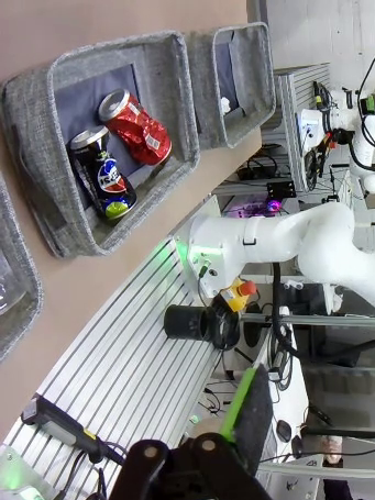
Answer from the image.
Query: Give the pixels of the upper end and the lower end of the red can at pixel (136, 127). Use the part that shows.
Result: (106, 96) and (165, 158)
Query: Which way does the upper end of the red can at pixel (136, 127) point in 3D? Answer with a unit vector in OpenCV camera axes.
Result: x=-0.49, y=-0.32, z=-0.81
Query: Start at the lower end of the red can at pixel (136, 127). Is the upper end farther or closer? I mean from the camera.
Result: Closer
